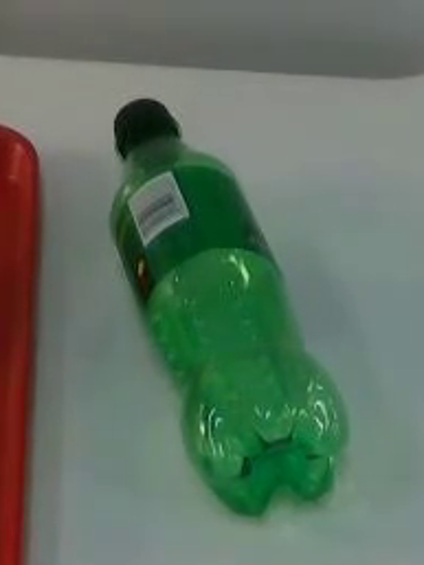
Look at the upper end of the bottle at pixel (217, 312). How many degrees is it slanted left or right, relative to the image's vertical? 21° left
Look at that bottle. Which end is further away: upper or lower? upper
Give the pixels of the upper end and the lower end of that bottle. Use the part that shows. (137, 100) and (292, 508)
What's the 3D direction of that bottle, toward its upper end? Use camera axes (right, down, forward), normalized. (-0.26, -0.68, 0.69)
